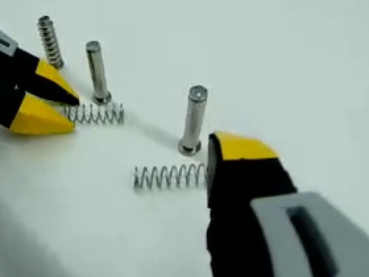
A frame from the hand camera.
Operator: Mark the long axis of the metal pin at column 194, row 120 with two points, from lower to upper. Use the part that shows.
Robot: column 188, row 155 and column 198, row 85
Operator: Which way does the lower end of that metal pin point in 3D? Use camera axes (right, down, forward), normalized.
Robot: (-0.06, 0.58, 0.81)
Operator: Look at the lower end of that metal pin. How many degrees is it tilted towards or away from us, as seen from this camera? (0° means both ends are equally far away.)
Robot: 52 degrees away
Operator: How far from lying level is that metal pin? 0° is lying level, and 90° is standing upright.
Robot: 90 degrees
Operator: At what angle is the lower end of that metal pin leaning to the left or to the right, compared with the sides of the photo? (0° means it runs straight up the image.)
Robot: 9 degrees left
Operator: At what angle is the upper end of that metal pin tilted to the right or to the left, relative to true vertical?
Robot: 0 degrees
